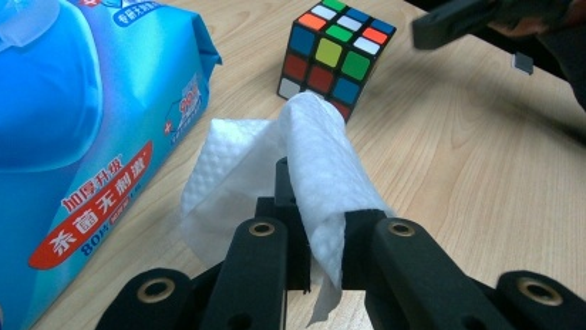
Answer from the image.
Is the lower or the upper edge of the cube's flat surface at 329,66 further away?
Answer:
Lower.
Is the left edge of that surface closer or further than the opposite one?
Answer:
Further.
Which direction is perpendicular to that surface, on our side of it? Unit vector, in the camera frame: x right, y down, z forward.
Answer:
[-0.38, 0.63, -0.67]
